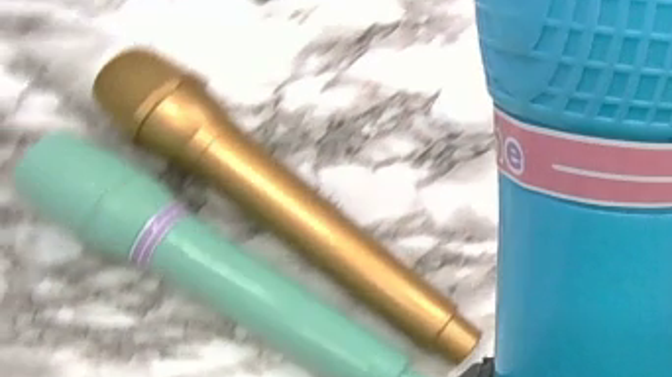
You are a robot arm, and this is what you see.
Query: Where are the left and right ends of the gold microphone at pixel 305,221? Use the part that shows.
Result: 109,63 and 470,353
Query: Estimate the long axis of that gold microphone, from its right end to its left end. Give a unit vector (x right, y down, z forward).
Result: x=-0.75, y=-0.64, z=0.16
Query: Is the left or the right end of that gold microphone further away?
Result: the left end
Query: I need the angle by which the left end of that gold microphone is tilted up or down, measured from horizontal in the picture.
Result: 39° up
